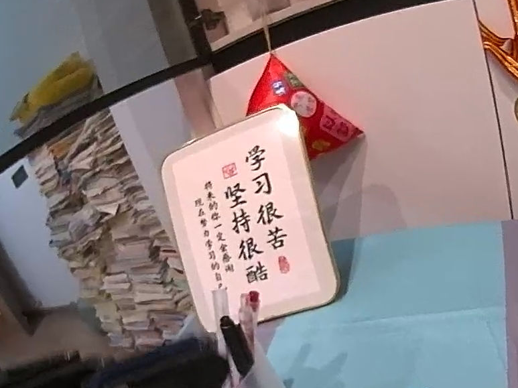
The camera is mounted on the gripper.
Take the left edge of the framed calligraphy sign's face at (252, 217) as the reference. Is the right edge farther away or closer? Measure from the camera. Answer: Closer
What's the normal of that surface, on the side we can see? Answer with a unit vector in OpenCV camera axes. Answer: x=-0.38, y=-0.05, z=-0.93
